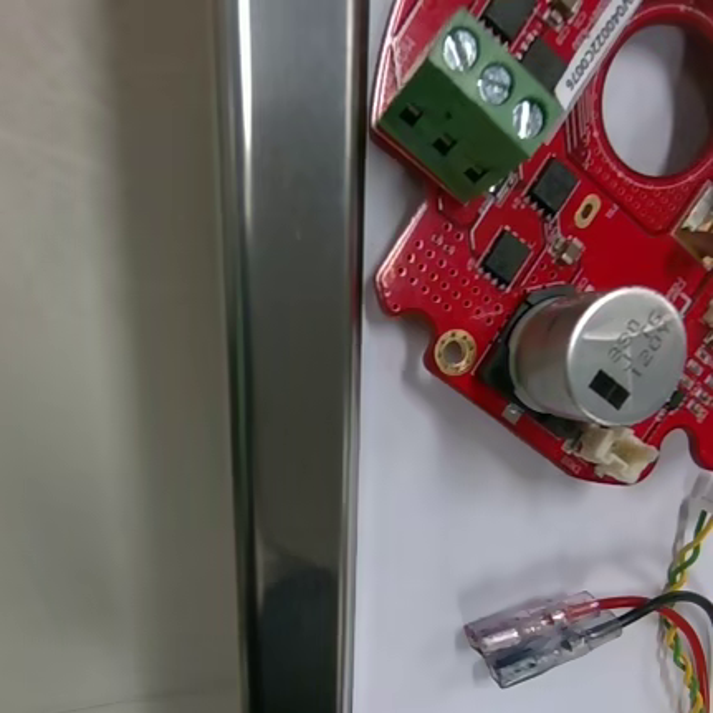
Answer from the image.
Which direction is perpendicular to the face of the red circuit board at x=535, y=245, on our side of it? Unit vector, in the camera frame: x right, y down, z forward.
[0.31, 0.08, -0.95]
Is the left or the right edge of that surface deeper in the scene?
Right.
